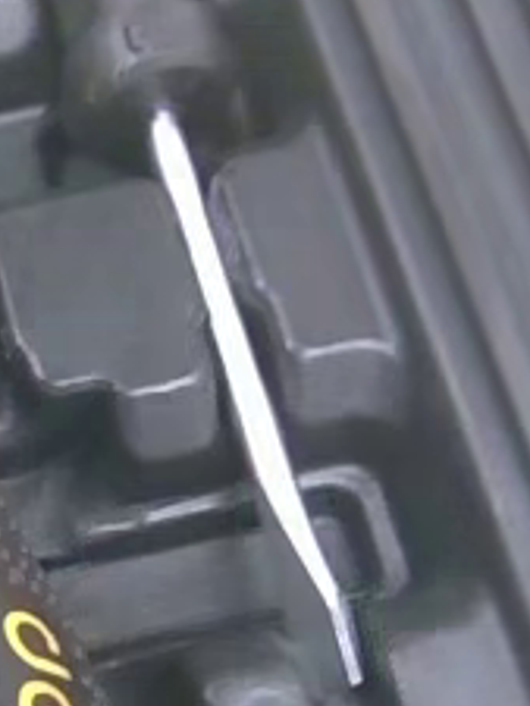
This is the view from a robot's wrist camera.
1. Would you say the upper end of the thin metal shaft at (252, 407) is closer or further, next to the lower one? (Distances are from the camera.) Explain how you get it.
Ends: upper (160, 110); lower (338, 691)
Axis, lower to upper (right, down, forward): (-0.29, -0.85, 0.43)
Result: further
